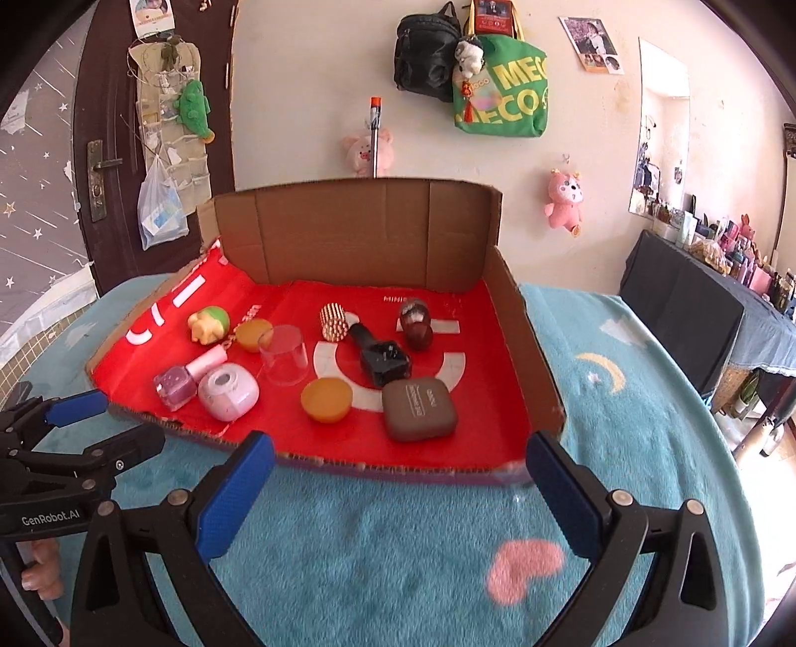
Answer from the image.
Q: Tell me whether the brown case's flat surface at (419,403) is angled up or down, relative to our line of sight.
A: up
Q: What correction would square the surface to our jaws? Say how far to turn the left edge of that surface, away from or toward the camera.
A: turn it 1 degree away from the camera
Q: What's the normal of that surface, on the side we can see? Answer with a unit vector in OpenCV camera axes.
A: (0.02, -0.82, -0.58)
